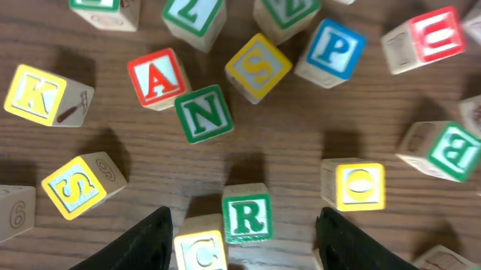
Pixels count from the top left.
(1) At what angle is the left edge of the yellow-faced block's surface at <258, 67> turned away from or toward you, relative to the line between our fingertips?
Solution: 4° toward me.
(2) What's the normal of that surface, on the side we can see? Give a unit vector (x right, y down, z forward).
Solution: x=0.06, y=0.01, z=-1.00
